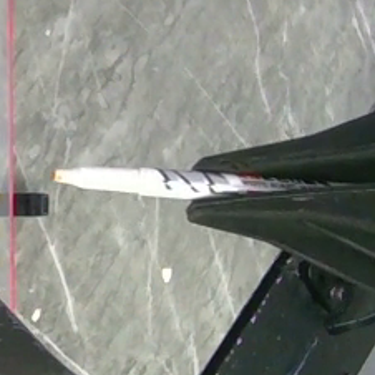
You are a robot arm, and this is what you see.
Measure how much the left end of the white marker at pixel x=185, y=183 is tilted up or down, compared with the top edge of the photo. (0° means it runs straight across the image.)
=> 2° up
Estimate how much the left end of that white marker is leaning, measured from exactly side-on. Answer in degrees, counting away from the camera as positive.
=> -4
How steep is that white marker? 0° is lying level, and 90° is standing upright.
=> 42°
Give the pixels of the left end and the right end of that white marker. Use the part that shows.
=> x=53, y=179 and x=332, y=188
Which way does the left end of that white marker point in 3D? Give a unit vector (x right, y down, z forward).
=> (-1.00, -0.03, -0.06)
